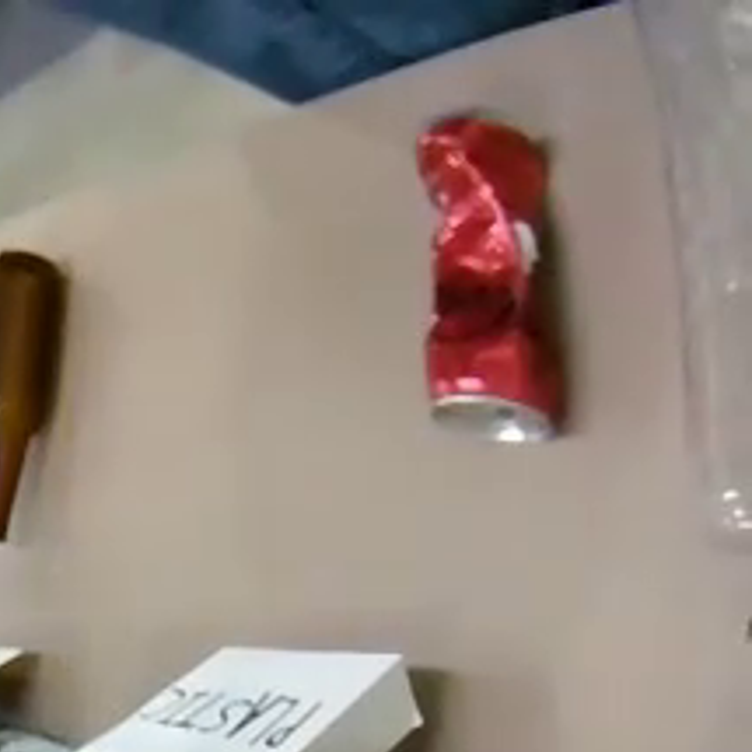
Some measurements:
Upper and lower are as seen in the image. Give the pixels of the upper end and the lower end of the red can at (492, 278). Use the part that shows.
(481, 117) and (493, 440)
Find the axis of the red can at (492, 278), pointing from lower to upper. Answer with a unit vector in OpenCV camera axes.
(0.07, -0.92, 0.38)
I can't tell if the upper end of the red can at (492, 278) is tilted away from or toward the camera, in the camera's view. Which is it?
away from the camera
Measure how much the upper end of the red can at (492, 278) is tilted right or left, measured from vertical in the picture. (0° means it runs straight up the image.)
2 deg left
